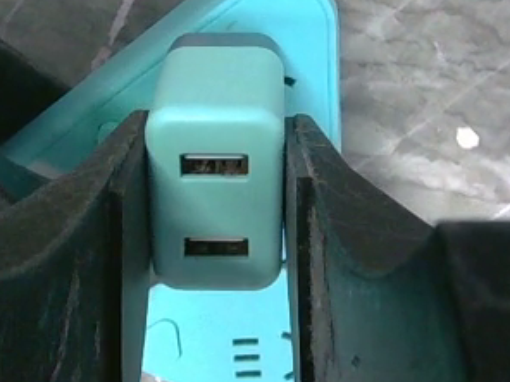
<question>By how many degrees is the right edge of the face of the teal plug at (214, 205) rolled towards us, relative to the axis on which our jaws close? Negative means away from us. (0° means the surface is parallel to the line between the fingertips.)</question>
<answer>-1</answer>
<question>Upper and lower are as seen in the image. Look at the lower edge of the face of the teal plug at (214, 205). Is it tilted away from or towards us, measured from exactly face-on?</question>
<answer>Away from us</answer>
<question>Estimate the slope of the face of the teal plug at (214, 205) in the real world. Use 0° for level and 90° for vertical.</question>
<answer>11°</answer>
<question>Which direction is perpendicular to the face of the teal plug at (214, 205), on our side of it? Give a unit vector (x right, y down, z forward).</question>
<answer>[0.01, 0.54, -0.84]</answer>
